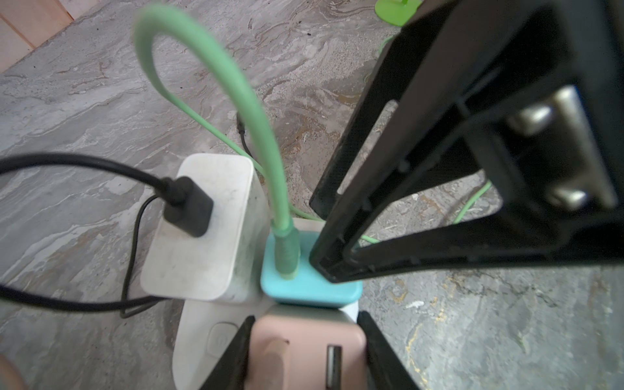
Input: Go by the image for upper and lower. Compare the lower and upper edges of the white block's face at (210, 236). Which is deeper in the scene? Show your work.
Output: Normal (right, down, forward): (0.03, -0.43, -0.90)
Result: Upper.
